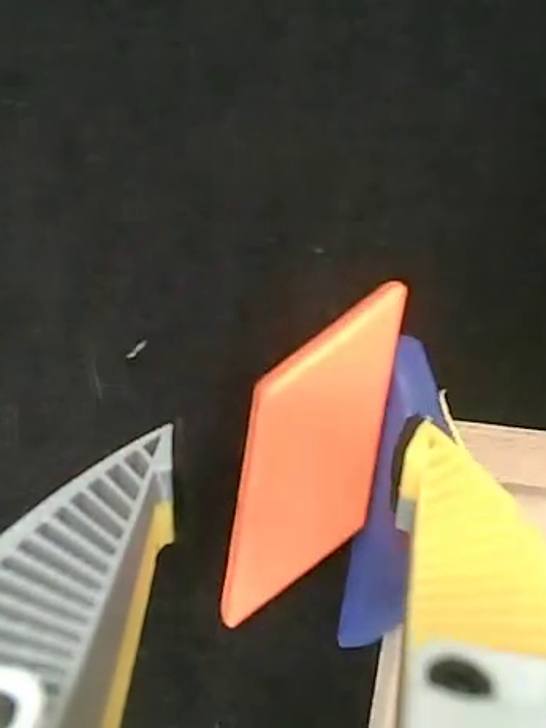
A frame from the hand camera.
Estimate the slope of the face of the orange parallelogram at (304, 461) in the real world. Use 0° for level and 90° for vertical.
10°.
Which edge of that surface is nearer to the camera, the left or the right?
Left.
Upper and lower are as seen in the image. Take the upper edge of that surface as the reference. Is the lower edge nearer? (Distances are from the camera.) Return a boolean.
False
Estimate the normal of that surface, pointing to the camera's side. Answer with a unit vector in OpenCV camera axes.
[0.18, 0.28, -0.94]
